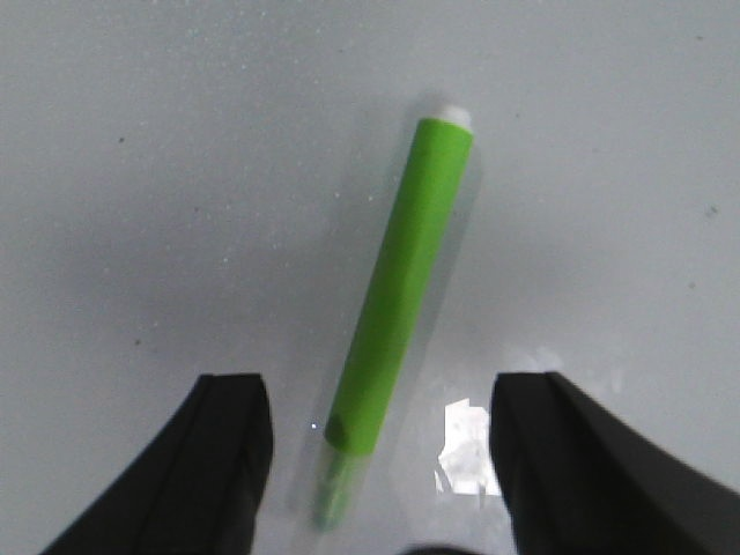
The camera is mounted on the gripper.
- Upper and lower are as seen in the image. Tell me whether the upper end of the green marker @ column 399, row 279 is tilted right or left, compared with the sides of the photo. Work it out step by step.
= Ends: upper column 453, row 106; lower column 345, row 454
Result: right
